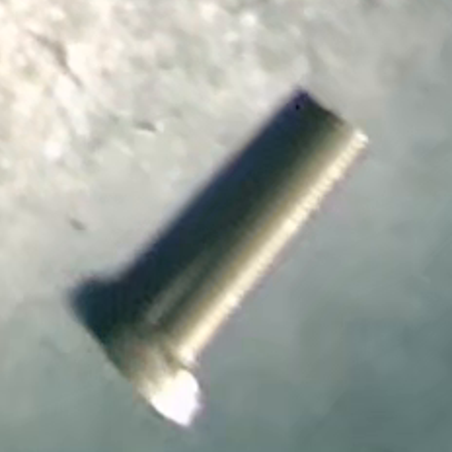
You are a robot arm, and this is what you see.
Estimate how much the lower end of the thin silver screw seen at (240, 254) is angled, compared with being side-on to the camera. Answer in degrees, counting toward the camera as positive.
-1

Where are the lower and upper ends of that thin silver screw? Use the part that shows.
(129, 384) and (351, 123)

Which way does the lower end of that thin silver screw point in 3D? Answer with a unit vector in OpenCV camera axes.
[-0.66, 0.75, 0.00]

